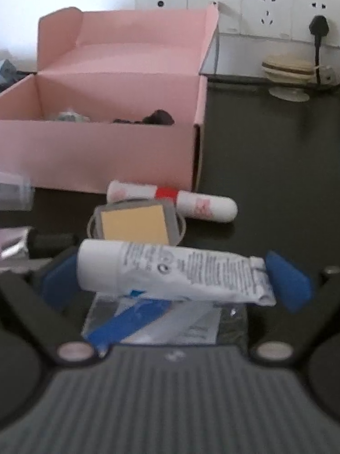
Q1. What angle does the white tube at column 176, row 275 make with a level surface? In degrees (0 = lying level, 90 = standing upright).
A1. 9 degrees

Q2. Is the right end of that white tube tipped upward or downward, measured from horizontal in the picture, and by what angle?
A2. 7 degrees down

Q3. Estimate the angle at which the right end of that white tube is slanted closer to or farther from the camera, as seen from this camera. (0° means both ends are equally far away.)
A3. 8 degrees farther

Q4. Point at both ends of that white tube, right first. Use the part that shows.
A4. column 276, row 284 and column 77, row 260

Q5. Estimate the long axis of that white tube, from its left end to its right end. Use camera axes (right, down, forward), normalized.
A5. [0.99, 0.14, 0.10]

